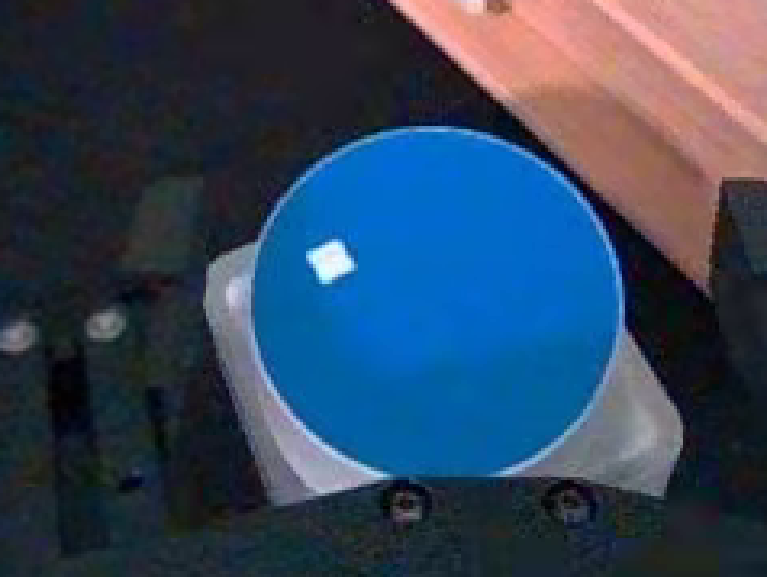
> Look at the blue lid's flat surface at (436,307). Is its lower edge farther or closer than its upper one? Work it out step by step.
Normal (right, down, forward): x=-0.01, y=-0.41, z=-0.91
Result: closer
